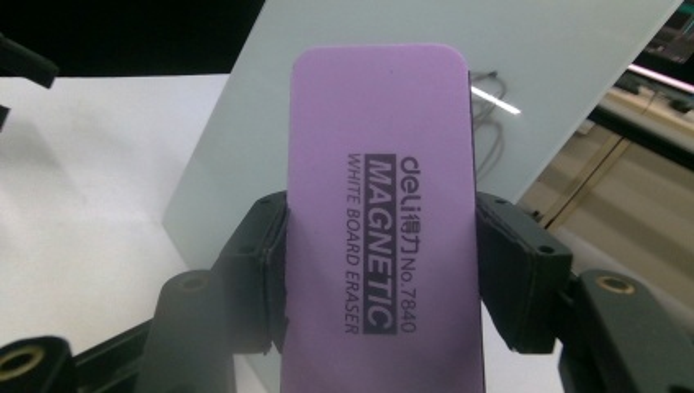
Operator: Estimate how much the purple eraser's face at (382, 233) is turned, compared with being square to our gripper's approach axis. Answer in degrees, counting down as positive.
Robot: -23
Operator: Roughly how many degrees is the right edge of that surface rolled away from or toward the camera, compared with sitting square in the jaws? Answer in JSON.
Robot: {"direction": "toward", "degrees": 6}
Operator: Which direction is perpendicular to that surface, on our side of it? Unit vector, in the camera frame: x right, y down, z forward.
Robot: (-0.09, -0.10, -0.99)
